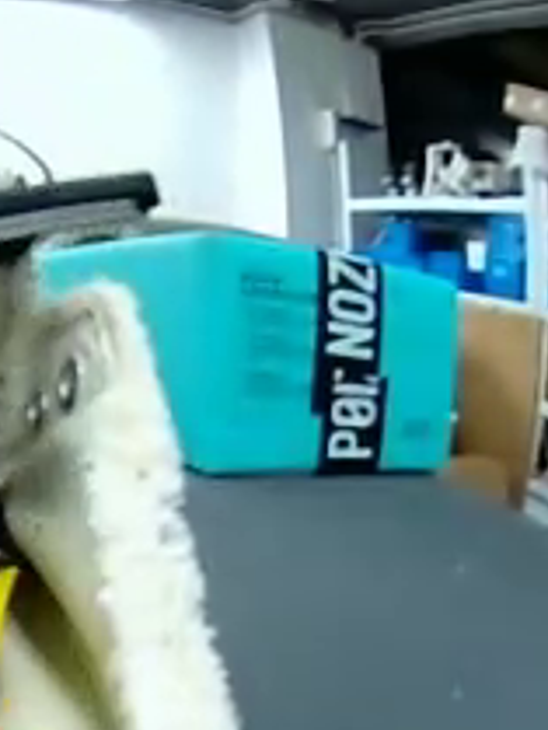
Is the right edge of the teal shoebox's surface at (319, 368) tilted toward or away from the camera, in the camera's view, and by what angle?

40° away

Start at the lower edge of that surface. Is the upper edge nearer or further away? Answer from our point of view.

Nearer

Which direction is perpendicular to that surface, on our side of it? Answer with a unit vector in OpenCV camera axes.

(0.60, 0.12, -0.79)

